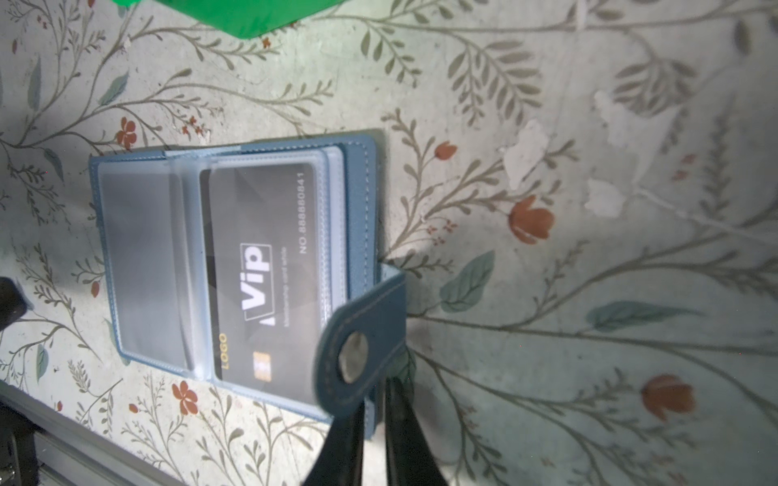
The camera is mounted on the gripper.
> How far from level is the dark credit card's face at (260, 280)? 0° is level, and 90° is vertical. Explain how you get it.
Normal (right, down, forward): [-0.27, 0.13, -0.95]
Up: [-0.30, 0.12, -0.95]
Result: 1°
